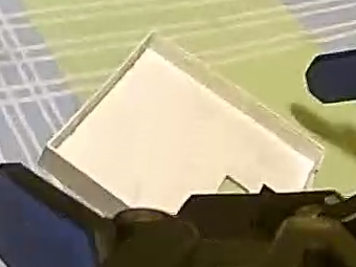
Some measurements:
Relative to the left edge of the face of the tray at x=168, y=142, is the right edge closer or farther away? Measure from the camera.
Farther away.
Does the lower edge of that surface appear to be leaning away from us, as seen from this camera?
Nope.
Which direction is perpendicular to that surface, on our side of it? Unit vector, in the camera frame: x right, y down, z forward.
x=0.43, y=-0.65, z=-0.63
